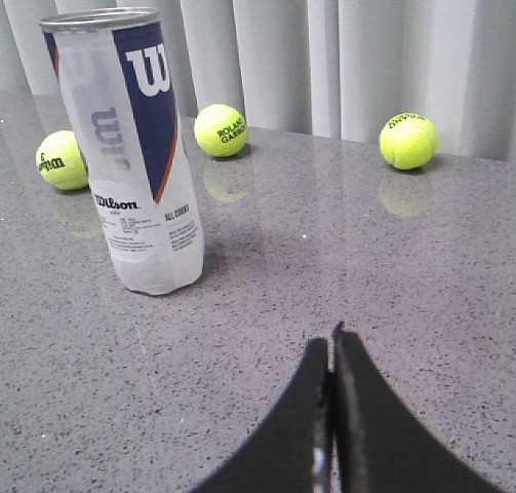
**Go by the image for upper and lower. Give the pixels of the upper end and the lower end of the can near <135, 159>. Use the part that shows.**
<96, 9> and <168, 292>

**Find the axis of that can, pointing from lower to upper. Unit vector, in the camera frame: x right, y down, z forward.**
(-0.08, -0.79, -0.61)

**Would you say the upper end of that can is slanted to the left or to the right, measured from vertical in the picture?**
left

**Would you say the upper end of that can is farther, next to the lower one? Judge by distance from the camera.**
no

